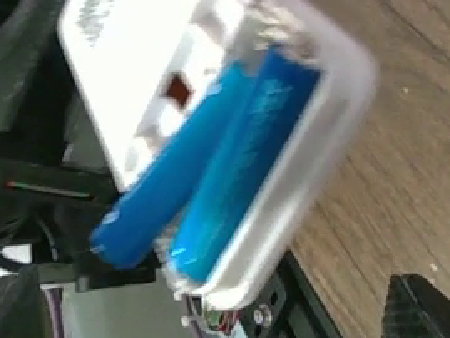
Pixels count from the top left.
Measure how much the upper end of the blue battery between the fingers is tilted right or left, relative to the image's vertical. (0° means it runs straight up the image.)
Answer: Right by 29°
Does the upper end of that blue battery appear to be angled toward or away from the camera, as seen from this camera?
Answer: Toward
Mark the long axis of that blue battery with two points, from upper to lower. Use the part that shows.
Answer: x=299, y=57 and x=181, y=274
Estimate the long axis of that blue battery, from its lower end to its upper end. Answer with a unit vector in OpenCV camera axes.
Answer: (0.43, -0.80, -0.41)
